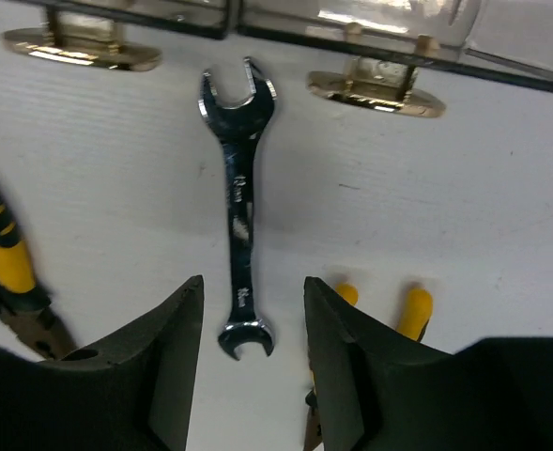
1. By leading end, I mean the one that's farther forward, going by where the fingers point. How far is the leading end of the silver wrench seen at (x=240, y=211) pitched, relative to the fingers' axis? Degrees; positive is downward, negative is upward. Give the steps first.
Ends: upper (x=239, y=57); lower (x=242, y=360)
Axis, lower to upper (right, down, forward): [0.04, -0.85, -0.52]
Fingers: [-0.04, -0.74, 0.67]
Result: -74
